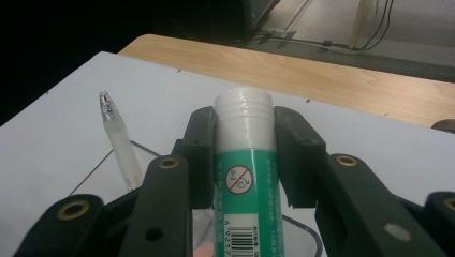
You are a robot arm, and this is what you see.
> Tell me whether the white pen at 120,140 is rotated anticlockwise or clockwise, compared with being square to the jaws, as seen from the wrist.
anticlockwise
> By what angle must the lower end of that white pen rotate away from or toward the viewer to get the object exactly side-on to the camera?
turn it toward the viewer by 13 degrees
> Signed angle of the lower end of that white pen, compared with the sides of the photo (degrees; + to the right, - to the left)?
20
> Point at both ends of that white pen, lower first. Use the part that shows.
137,187 and 101,92
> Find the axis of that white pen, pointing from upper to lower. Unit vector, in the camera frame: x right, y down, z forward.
[0.21, 0.93, 0.29]
